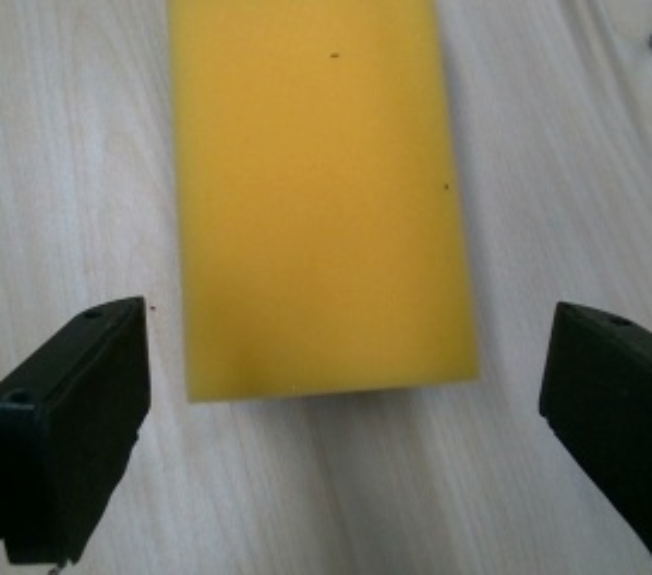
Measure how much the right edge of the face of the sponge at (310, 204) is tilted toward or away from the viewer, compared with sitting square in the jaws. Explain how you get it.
Normal (right, down, forward): (0.01, -0.11, -0.99)
Line between the fingertips: (1.00, 0.01, 0.07)
Result: 4 degrees toward
